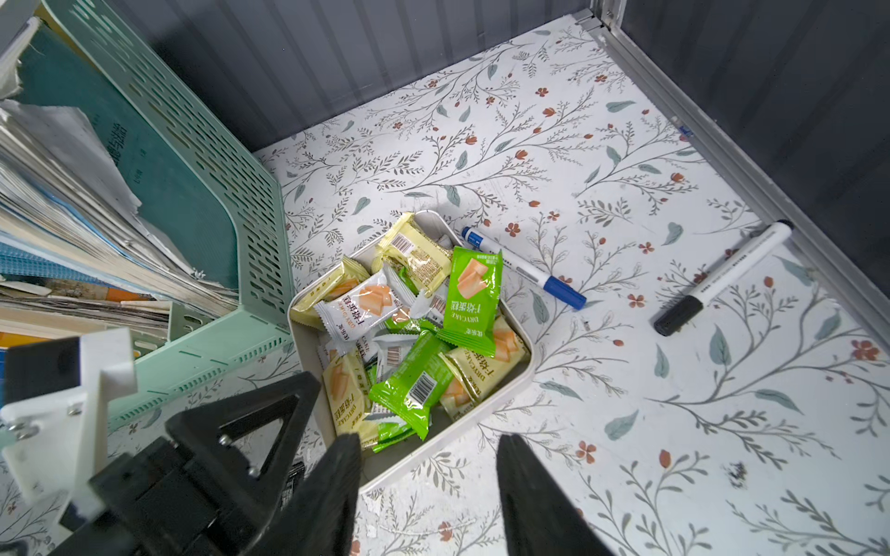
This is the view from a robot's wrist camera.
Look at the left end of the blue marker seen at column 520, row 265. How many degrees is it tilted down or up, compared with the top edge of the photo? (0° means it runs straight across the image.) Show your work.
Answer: Ends: left column 462, row 229; right column 584, row 305
Result: up by 32 degrees
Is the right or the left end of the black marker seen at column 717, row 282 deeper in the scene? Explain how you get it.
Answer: Ends: left column 658, row 332; right column 789, row 221
Axis, right to left (right, down, forward): (-0.80, 0.59, -0.09)
Result: the right end
